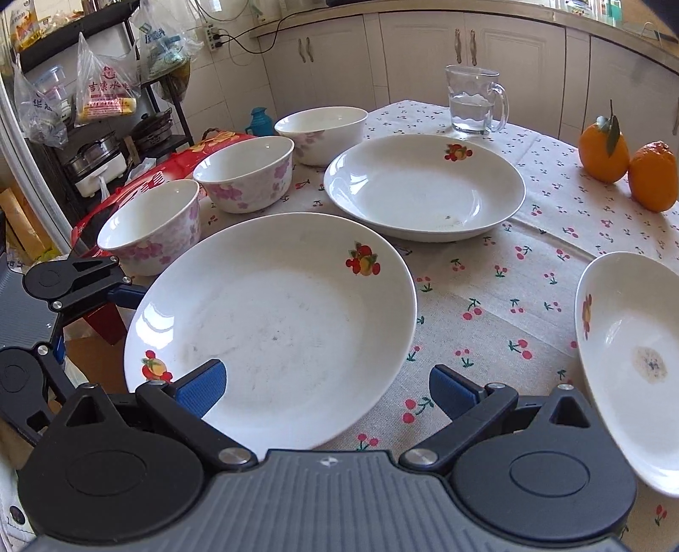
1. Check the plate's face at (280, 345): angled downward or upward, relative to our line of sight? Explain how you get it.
Normal (right, down, forward): (-0.12, -0.69, -0.72)
Result: Up.
